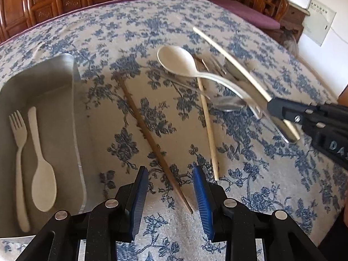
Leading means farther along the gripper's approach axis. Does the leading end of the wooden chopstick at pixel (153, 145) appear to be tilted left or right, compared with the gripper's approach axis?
left
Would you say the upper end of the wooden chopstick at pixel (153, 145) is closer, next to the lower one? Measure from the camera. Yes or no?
no
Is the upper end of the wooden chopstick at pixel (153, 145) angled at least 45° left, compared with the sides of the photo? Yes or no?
no
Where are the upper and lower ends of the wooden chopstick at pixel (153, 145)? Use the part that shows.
(117, 75) and (191, 213)
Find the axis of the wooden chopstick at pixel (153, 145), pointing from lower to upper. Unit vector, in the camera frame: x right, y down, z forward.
[-0.48, -0.75, 0.46]
